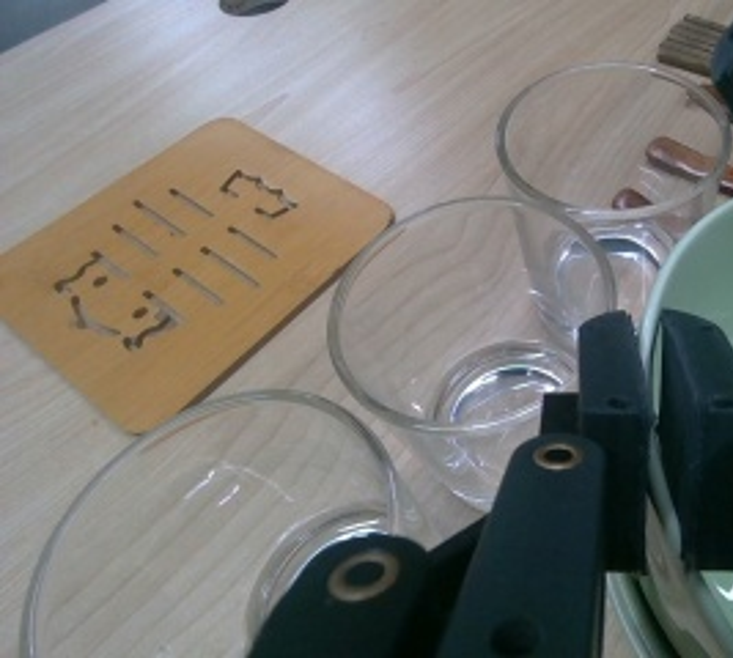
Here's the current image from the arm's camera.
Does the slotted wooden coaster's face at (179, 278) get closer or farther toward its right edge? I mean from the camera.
Closer
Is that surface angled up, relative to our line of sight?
Yes
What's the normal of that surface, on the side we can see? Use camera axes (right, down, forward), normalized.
(-0.32, -0.54, -0.78)
